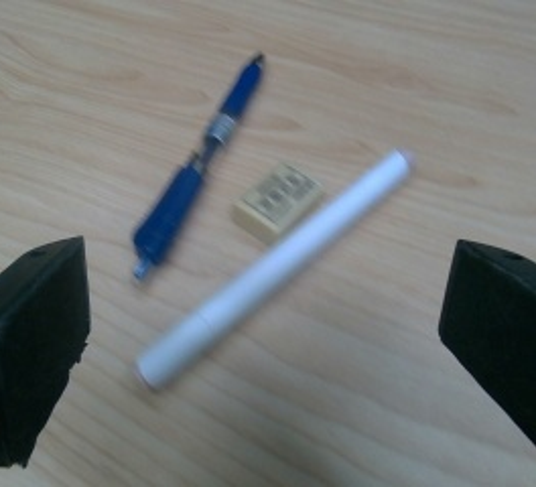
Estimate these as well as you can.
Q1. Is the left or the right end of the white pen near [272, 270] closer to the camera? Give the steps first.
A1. Ends: left [141, 379]; right [407, 155]
Axis, right to left (right, down, forward): (-0.68, 0.55, -0.48)
Result: left

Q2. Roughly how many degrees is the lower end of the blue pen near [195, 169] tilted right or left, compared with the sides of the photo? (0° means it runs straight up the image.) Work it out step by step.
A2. Ends: lower [131, 276]; upper [263, 55]
Result: 31 deg left

